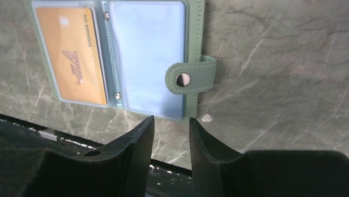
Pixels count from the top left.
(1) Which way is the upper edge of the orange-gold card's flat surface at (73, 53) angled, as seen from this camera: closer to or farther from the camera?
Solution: closer
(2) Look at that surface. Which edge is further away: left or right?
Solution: left
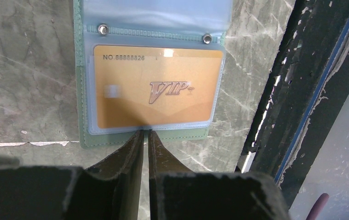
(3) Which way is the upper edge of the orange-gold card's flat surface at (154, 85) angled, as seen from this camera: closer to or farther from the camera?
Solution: closer
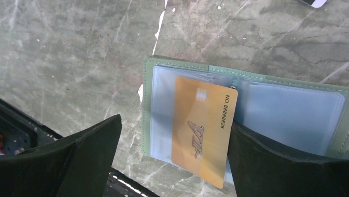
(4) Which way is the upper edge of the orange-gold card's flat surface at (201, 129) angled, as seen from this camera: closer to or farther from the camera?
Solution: closer
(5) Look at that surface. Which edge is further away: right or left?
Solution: left
